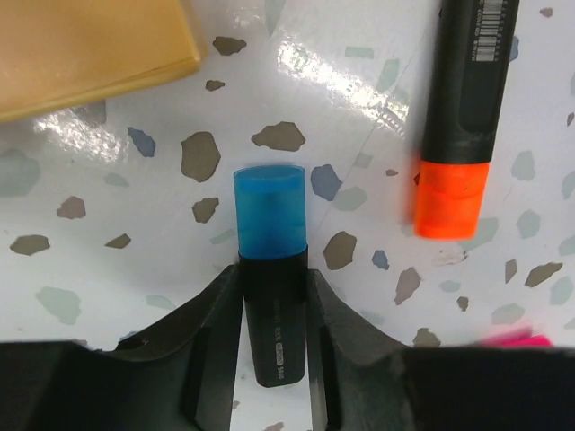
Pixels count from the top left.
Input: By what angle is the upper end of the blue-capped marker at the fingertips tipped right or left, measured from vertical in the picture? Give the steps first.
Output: Ends: upper [269, 166]; lower [280, 386]
Result: 3° left
